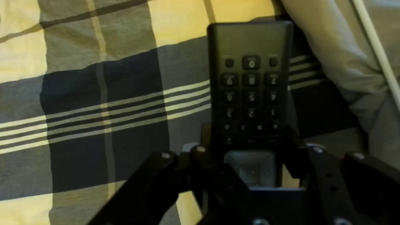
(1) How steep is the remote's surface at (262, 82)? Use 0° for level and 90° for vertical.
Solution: 23 degrees
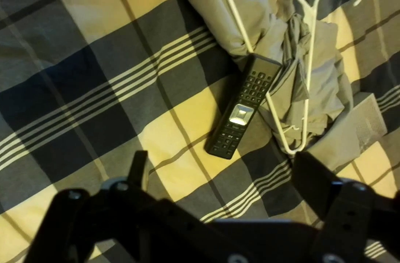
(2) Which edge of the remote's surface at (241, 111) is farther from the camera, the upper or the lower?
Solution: Lower
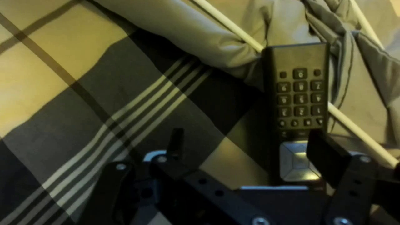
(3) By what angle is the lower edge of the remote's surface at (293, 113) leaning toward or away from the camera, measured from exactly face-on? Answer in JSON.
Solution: {"direction": "away", "degrees": 6}
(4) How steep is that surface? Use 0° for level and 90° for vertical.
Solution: 26 degrees
